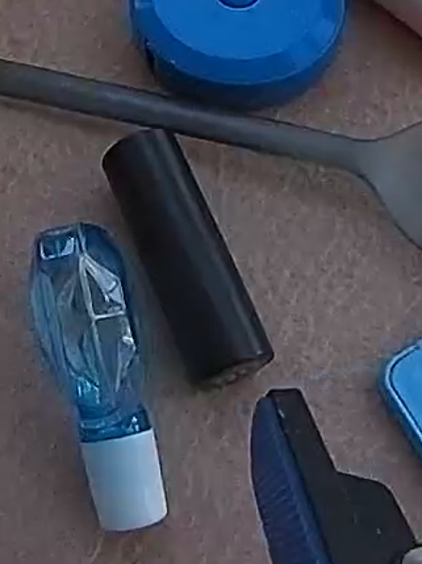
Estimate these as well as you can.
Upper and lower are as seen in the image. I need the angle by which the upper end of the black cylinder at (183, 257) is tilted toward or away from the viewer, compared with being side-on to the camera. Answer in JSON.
{"direction": "away", "degrees": 17}
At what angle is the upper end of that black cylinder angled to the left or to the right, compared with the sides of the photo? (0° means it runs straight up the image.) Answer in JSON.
{"direction": "left", "degrees": 22}
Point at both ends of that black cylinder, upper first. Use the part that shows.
(133, 133) and (232, 381)
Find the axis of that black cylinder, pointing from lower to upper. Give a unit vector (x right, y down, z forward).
(-0.36, -0.90, 0.25)
